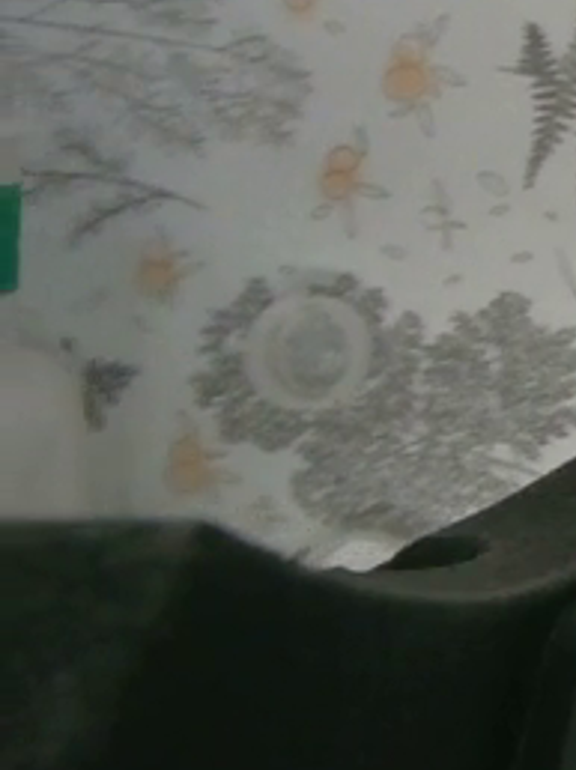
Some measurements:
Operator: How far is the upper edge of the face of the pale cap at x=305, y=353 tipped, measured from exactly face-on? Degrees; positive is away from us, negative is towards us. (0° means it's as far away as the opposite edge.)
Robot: -4
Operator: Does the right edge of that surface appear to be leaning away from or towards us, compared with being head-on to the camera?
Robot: Towards
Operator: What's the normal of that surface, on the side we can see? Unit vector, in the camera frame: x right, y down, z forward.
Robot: [-0.53, 0.08, -0.85]
